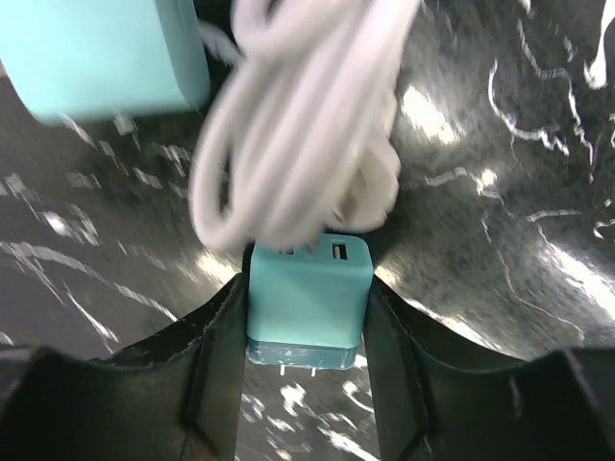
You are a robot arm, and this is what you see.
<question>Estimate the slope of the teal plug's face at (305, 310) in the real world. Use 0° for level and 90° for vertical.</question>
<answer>10°</answer>
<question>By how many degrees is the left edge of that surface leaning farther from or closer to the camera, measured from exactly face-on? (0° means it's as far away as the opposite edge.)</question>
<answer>1° closer</answer>
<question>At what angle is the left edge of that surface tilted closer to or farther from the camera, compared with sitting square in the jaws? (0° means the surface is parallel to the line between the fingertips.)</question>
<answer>1° closer</answer>
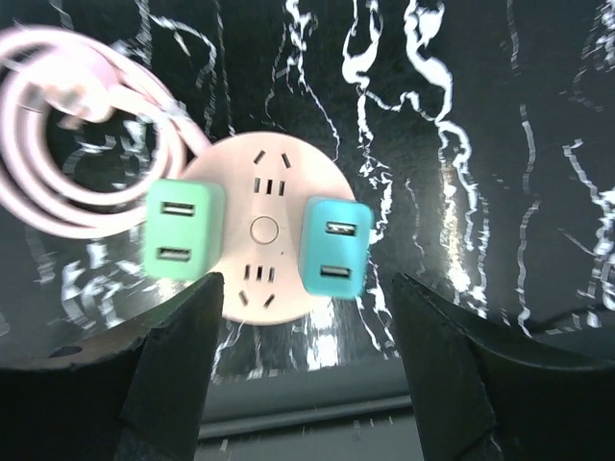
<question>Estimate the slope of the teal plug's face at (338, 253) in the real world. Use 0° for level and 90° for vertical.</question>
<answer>1°</answer>
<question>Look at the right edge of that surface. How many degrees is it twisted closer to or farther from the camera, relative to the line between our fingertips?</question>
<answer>6° farther</answer>
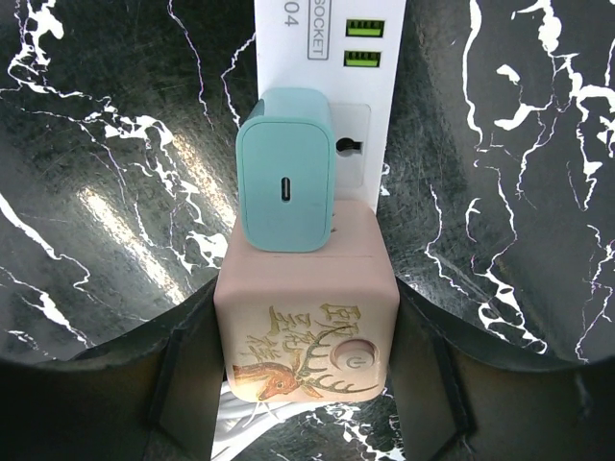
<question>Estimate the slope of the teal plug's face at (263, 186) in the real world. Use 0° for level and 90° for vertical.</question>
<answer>2°</answer>
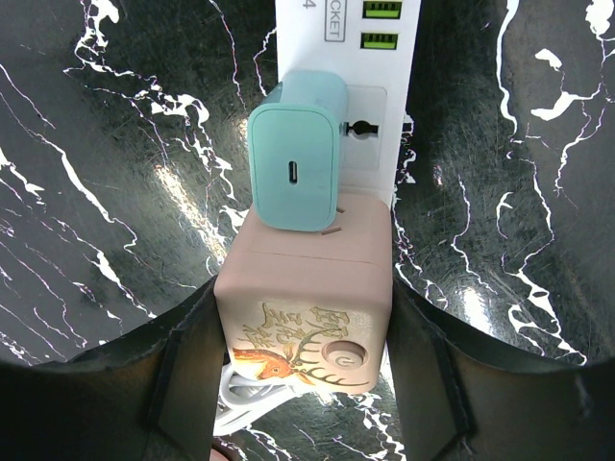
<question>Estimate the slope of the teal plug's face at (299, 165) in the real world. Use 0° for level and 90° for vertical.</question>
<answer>3°</answer>
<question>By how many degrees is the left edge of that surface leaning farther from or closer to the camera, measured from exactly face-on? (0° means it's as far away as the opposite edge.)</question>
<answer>10° farther</answer>
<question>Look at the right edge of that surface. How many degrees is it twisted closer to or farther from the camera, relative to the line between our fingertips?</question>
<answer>8° closer</answer>
